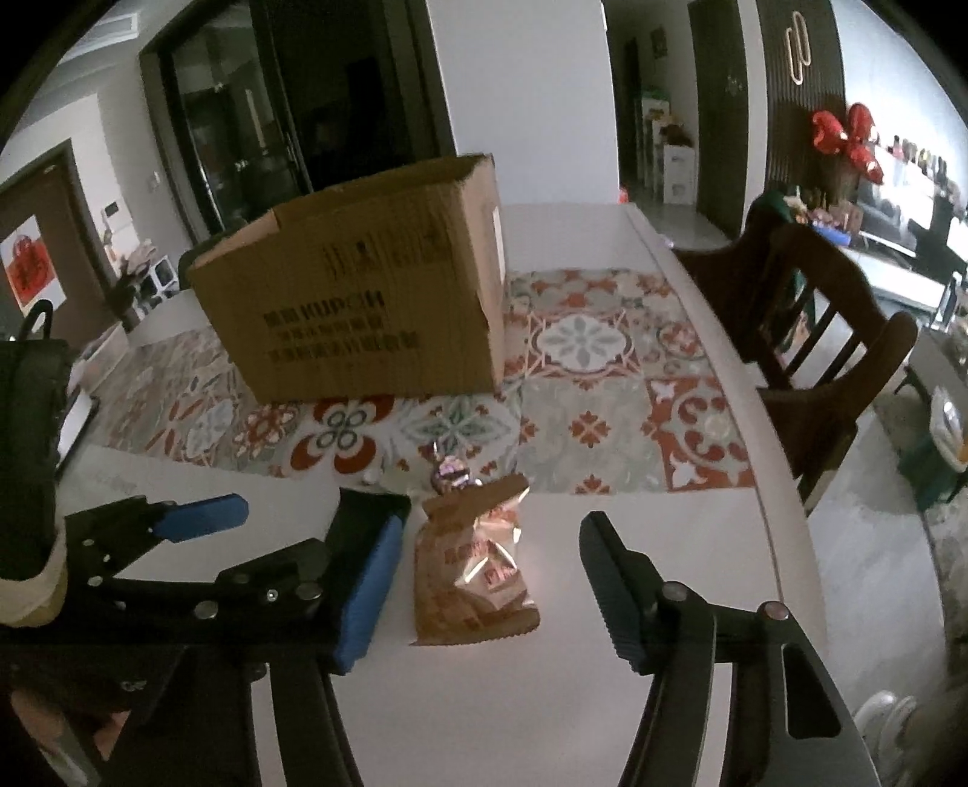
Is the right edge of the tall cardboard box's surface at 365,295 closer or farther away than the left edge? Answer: closer
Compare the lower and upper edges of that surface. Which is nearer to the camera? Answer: upper
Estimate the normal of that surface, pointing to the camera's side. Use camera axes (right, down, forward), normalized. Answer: (-0.11, 0.70, -0.70)
